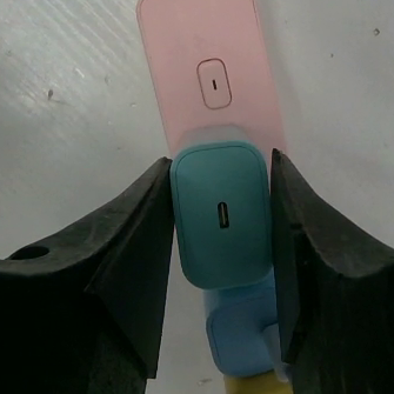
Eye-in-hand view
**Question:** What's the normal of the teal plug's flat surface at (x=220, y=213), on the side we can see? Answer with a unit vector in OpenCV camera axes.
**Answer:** x=0.03, y=0.32, z=-0.95

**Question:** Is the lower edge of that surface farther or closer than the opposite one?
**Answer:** farther

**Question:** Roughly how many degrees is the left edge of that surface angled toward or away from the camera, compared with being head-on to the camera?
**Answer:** toward by 5 deg

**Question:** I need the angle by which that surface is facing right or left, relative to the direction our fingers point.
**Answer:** right by 10 deg

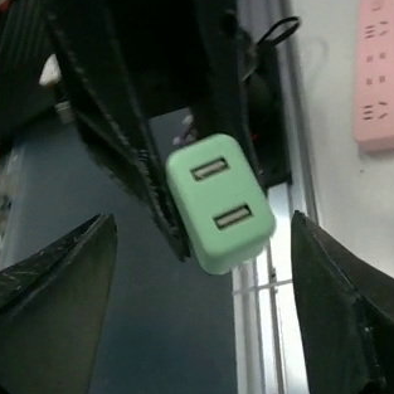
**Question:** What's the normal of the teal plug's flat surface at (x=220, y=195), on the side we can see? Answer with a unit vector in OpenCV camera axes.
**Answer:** x=-0.02, y=-0.31, z=-0.95

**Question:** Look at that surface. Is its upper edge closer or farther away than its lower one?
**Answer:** farther away

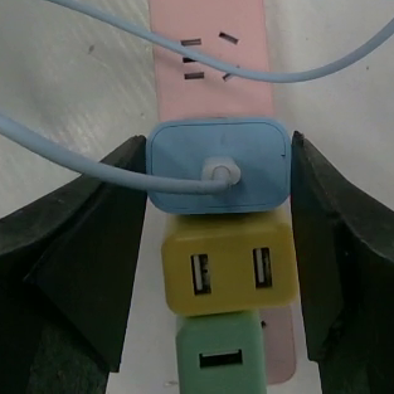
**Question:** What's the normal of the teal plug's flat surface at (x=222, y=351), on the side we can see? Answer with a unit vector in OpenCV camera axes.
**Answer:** x=-0.02, y=0.21, z=-0.98

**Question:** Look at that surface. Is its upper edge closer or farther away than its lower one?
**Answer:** closer

